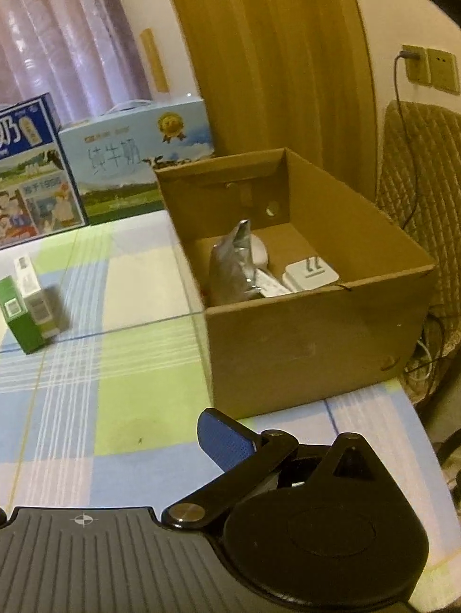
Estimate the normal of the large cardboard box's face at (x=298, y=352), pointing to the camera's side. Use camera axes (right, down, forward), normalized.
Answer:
(0.24, 0.61, -0.76)
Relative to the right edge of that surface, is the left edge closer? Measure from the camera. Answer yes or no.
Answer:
yes
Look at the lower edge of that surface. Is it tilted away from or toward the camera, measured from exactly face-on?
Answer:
away
